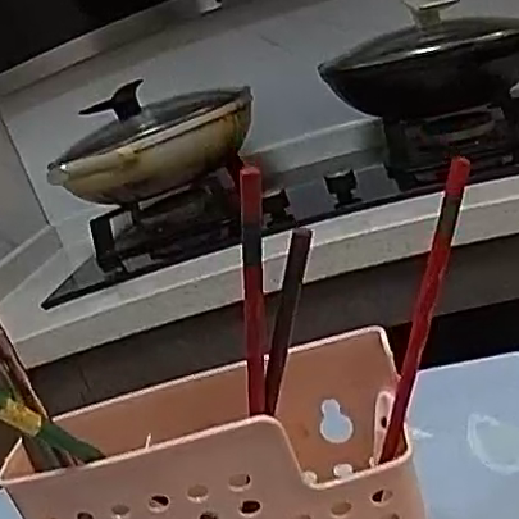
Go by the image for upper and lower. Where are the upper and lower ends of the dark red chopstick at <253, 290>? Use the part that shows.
<249, 165> and <257, 415>
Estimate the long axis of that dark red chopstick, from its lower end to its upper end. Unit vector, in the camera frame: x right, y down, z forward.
x=-0.03, y=-0.96, z=-0.29
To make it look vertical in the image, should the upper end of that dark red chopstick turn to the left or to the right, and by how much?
Turn it 2° to the right
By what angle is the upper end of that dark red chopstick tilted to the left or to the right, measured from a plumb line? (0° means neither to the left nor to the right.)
16° to the right
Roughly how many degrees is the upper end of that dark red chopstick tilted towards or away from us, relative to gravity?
4° towards us
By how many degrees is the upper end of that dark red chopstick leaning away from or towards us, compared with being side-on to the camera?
20° towards us
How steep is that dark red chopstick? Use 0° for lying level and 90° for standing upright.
73°
